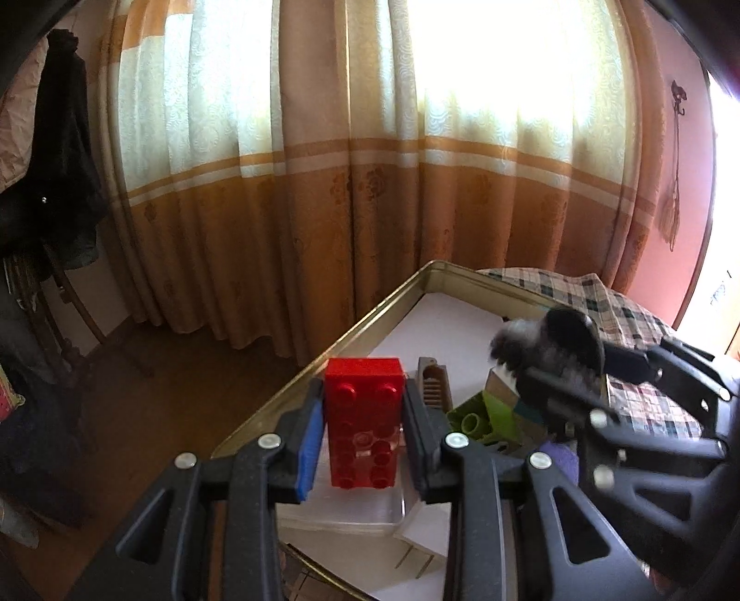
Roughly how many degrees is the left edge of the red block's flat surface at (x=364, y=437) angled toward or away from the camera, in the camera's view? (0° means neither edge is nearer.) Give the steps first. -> Normal (right, down, forward): x=-0.01, y=0.11, z=-0.99
Result: 2 degrees away from the camera
